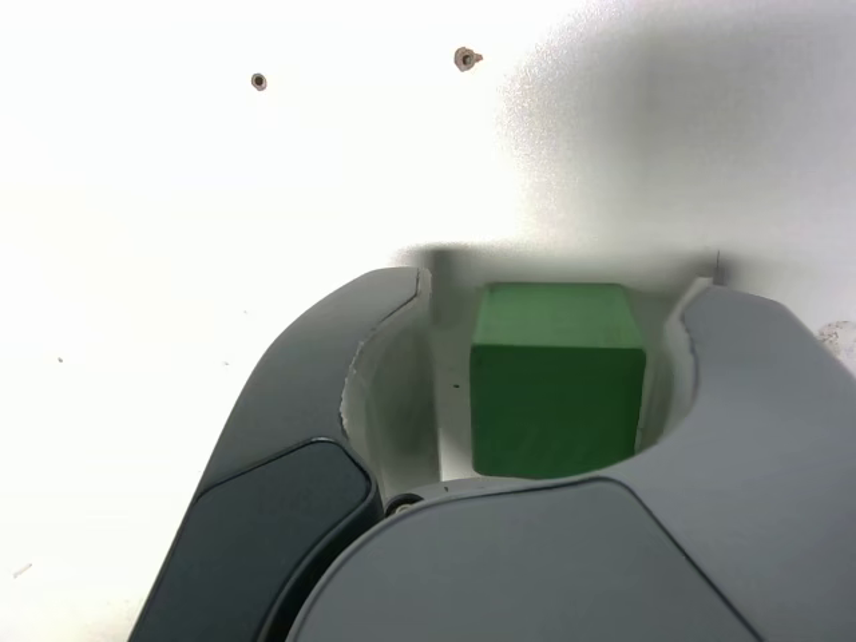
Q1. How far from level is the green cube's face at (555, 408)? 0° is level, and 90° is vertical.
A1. 7 deg.

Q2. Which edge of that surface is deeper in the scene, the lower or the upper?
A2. Lower.

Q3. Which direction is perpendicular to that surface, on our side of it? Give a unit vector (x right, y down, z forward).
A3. [-0.16, 0.32, -0.93]

